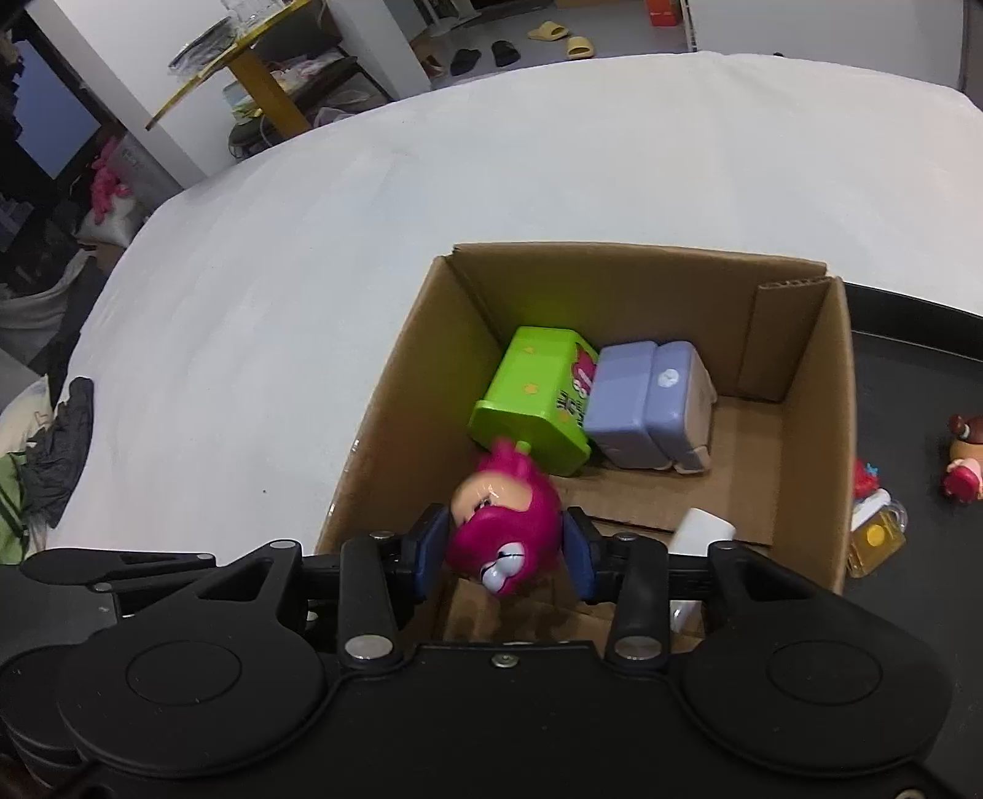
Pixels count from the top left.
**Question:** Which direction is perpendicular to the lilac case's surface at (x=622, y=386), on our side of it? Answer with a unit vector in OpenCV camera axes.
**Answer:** [-0.59, -0.50, -0.63]

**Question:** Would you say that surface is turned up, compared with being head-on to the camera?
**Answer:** yep

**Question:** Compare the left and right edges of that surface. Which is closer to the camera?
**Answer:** the right edge

